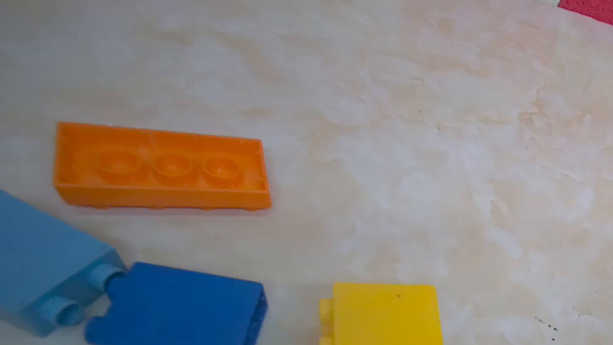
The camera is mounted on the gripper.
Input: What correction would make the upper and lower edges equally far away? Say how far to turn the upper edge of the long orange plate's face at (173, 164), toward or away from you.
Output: Turn it toward me by 42 degrees
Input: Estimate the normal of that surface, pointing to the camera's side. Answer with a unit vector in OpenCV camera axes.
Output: x=-0.01, y=-0.67, z=-0.74
